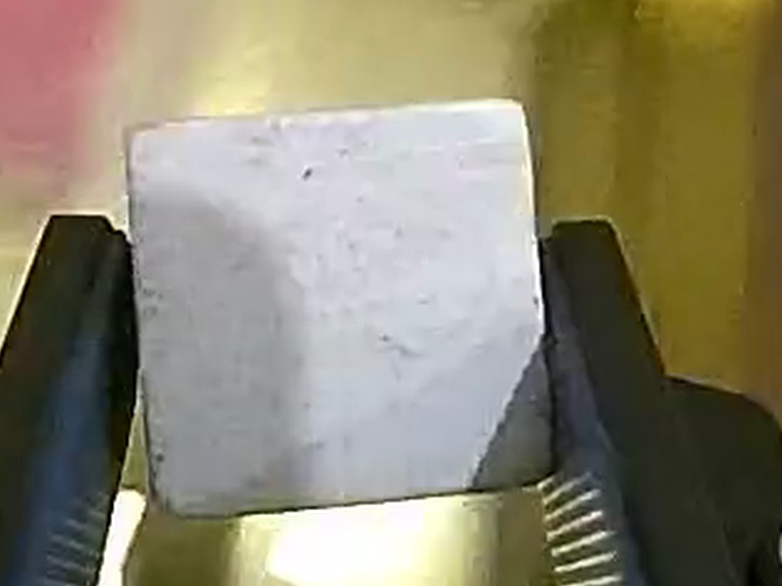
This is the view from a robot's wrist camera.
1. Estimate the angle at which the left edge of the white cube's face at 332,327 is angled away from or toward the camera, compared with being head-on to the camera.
2 deg toward.
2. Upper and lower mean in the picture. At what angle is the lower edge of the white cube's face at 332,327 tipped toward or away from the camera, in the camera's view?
8 deg away.
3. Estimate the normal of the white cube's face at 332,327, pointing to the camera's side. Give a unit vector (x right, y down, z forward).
[0.07, 0.11, -0.99]
